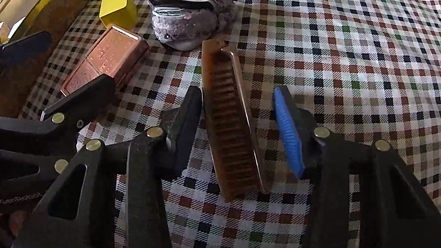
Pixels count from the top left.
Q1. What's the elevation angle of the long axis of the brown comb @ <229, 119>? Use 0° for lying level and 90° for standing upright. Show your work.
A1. Ends: upper <214, 38>; lower <245, 199>
Axis, lower to upper (right, down, forward): x=-0.15, y=-0.95, z=0.28
Up: x=-0.15, y=-0.27, z=-0.95
Result: 1°

